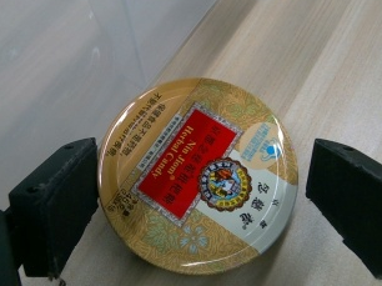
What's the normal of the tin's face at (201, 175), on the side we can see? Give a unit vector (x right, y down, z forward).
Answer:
(0.02, -0.31, -0.95)
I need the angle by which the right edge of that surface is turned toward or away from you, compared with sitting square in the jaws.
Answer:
Toward me by 1°
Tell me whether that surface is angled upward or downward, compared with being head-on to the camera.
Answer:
Upward
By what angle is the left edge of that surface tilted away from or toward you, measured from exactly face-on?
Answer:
Toward me by 3°
